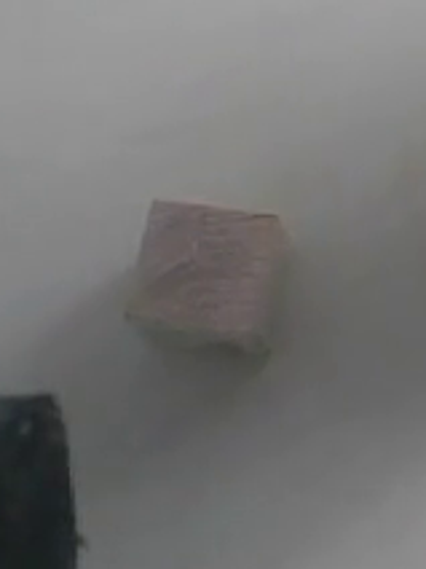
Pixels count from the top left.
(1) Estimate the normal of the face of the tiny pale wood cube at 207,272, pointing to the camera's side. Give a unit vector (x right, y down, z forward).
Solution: (-0.15, -0.21, -0.97)
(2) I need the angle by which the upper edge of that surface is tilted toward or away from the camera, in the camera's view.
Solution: 13° away
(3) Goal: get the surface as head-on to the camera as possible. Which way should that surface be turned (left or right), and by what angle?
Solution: Turn it 9° right
